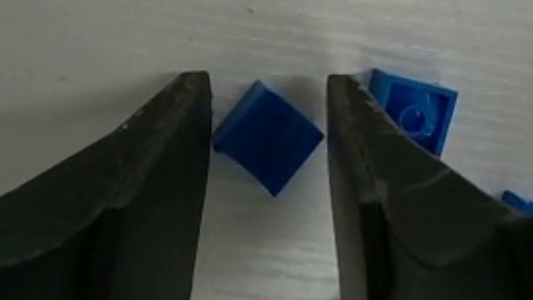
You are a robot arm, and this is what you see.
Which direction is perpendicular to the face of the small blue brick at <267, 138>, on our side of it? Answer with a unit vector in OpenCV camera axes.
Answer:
[0.17, 0.27, -0.95]
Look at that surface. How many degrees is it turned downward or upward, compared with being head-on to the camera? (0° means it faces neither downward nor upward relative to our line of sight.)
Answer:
15° down
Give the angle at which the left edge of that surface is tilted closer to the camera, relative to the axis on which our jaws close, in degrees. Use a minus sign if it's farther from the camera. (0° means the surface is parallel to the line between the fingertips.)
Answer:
13
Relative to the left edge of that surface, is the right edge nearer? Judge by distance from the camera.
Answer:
No
